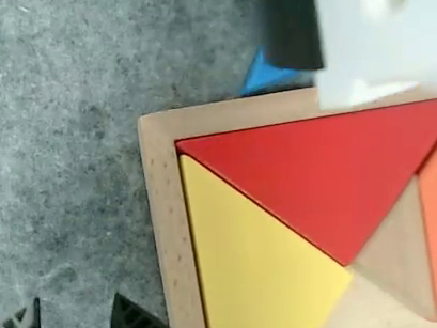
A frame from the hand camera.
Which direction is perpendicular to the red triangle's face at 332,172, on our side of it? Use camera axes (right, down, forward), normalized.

[0.27, -0.19, -0.94]

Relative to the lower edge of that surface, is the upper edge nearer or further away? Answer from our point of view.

Further away.

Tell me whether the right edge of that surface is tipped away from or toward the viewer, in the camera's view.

Away.

